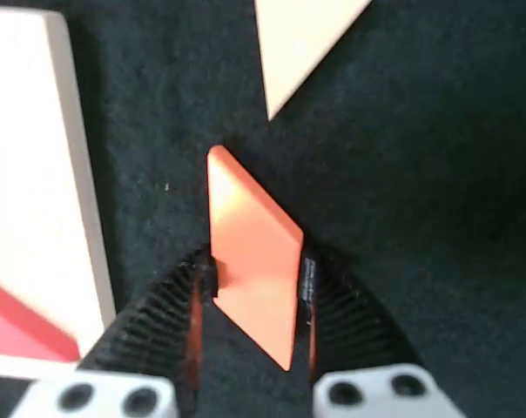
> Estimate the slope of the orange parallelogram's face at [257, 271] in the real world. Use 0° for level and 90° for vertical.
7 degrees.
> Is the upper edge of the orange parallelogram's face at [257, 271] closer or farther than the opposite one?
Closer.
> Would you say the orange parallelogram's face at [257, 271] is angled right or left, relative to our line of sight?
Left.
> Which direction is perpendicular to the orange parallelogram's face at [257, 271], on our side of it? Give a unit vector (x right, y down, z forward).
[-0.18, 0.52, -0.84]
